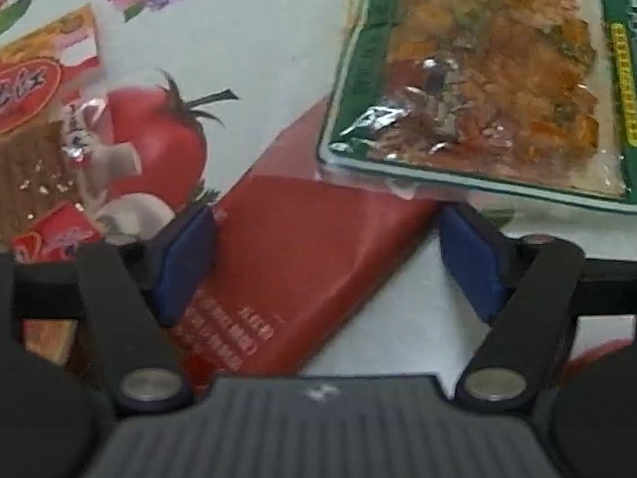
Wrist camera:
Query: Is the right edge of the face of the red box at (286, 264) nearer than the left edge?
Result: yes
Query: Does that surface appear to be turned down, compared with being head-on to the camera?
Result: no
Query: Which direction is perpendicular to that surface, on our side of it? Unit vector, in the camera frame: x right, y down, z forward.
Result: x=-0.15, y=-0.30, z=-0.94
